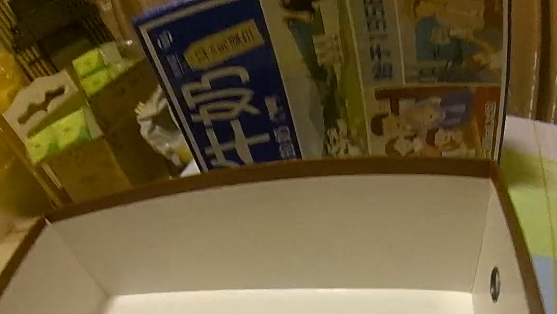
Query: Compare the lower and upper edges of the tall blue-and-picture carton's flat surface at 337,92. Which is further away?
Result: The lower edge.
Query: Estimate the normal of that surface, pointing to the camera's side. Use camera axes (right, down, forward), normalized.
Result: [-0.01, 0.51, -0.86]
